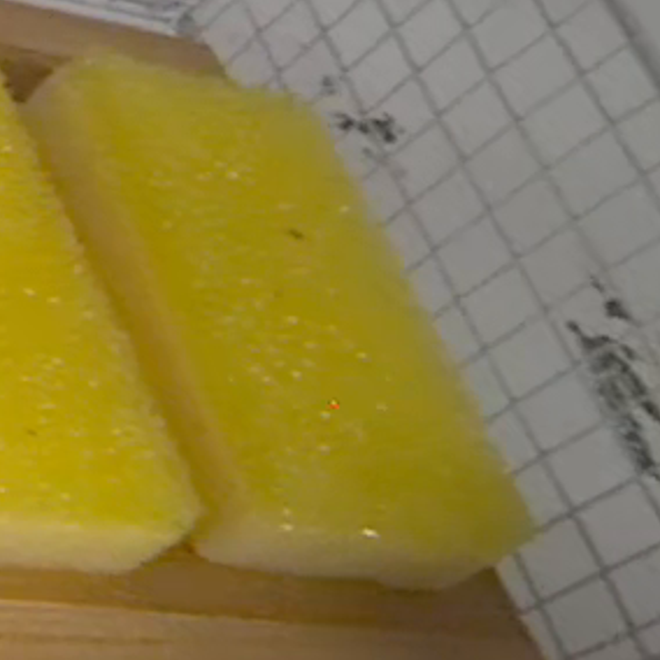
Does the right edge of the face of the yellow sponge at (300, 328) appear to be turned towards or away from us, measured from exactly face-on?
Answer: Away from us
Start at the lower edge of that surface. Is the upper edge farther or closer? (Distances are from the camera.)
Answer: Farther
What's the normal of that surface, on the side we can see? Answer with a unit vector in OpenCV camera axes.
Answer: [0.68, -0.56, -0.47]
